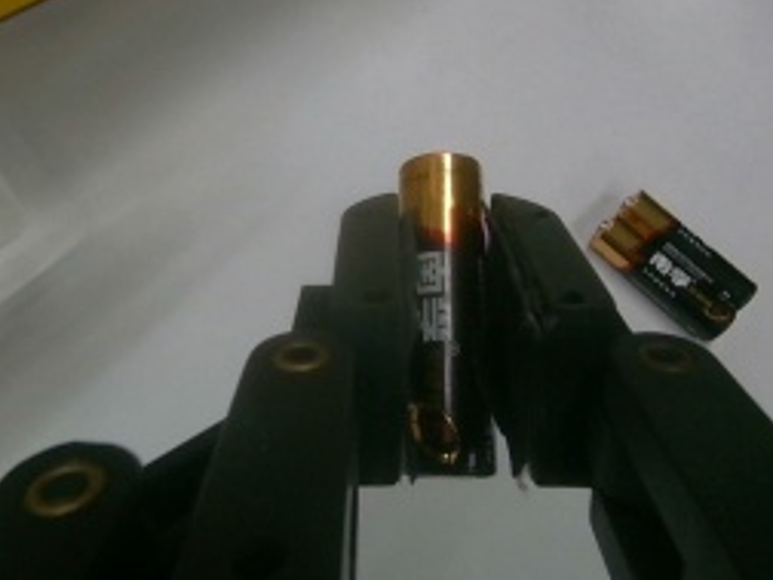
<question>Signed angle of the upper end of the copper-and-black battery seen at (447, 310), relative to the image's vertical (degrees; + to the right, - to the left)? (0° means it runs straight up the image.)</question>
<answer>0</answer>
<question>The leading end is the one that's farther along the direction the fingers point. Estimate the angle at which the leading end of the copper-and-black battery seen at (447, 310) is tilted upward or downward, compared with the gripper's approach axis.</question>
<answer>Upward by 42 deg.</answer>
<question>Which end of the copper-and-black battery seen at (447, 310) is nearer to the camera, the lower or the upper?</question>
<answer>The lower end.</answer>
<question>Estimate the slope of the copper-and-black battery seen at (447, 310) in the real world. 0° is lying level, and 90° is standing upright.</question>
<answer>4 deg.</answer>
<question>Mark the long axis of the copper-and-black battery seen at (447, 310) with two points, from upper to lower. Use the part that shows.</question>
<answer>(446, 154) and (449, 477)</answer>
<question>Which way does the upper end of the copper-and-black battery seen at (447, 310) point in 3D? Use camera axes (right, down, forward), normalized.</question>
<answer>(0.04, -0.92, 0.38)</answer>
